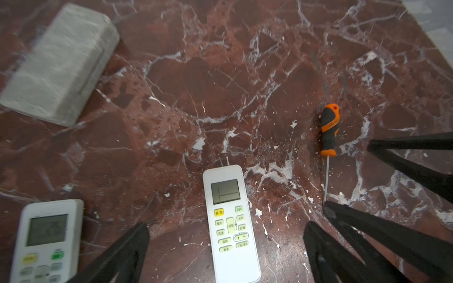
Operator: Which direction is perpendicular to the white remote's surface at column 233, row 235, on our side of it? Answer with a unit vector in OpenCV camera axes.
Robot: (0.12, -0.27, -0.96)
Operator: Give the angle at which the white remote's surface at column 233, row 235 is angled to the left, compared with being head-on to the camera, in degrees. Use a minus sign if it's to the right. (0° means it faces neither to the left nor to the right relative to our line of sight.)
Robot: -9
